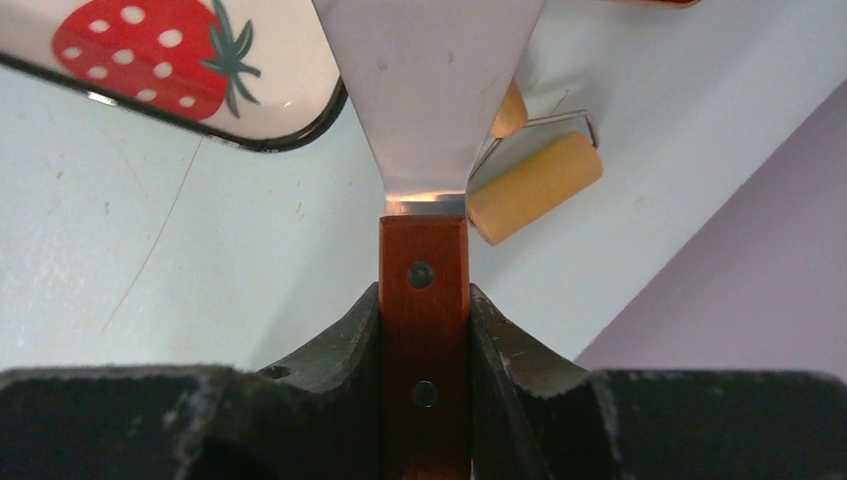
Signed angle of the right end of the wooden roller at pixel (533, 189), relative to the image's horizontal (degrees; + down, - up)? -34
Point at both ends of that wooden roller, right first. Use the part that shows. (594, 147) and (476, 228)
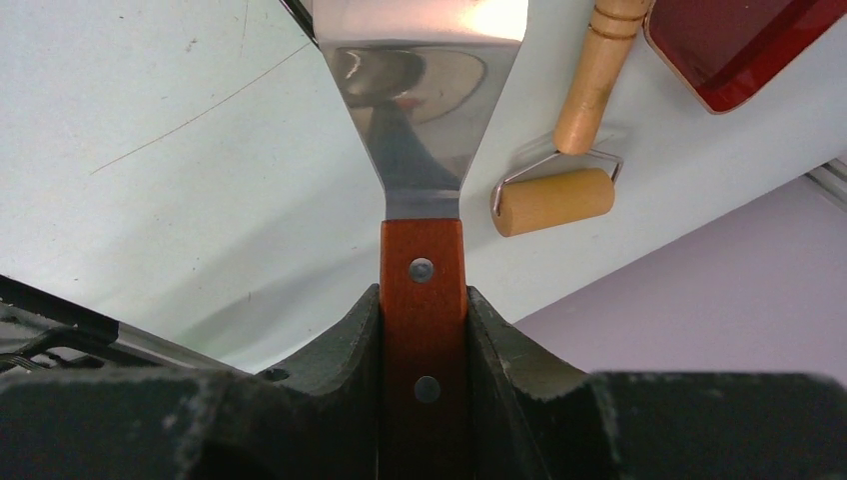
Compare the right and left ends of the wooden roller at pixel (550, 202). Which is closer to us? left
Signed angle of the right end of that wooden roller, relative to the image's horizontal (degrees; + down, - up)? -13
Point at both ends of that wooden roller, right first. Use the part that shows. (613, 187) and (492, 215)
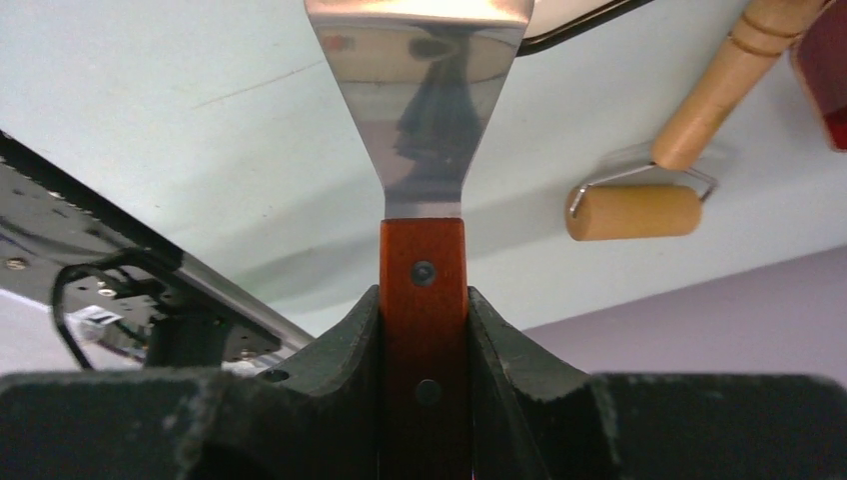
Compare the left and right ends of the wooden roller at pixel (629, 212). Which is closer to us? left
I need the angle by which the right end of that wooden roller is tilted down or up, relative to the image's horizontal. up by 3 degrees
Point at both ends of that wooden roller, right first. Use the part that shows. (701, 209) and (565, 216)
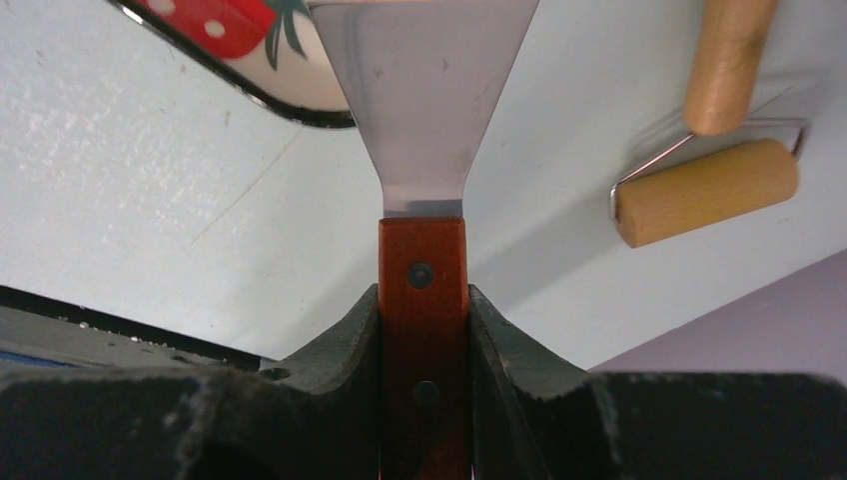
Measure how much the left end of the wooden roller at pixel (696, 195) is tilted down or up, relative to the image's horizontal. down by 18 degrees
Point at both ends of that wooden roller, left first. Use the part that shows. (615, 222) and (796, 163)
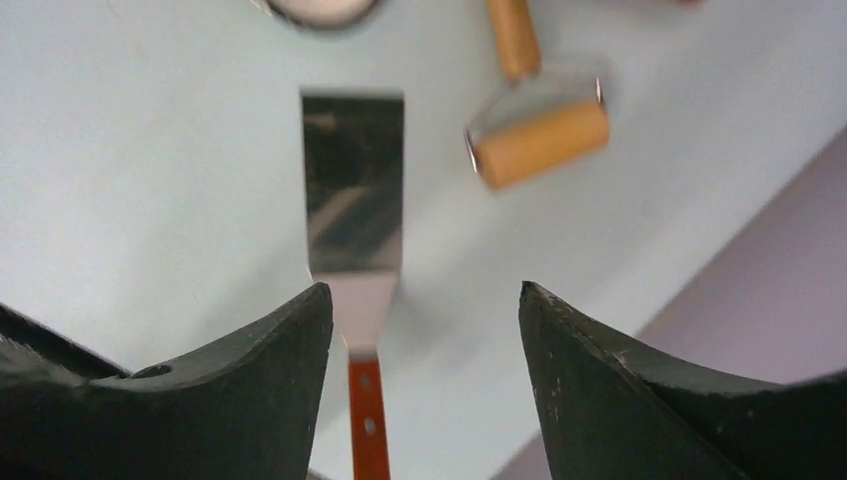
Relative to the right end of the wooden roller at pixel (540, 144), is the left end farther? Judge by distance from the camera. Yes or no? no
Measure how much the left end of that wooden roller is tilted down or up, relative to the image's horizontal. down by 23 degrees
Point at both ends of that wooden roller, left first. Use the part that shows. (479, 170) and (606, 115)
